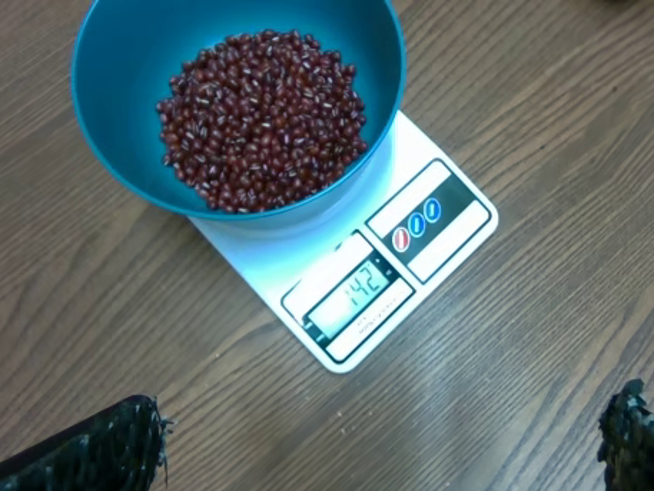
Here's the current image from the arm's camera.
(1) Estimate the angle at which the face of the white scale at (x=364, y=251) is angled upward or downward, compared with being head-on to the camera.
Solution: 9 deg up
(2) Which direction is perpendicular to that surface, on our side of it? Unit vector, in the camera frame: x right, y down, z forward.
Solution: x=-0.05, y=-0.17, z=-0.98
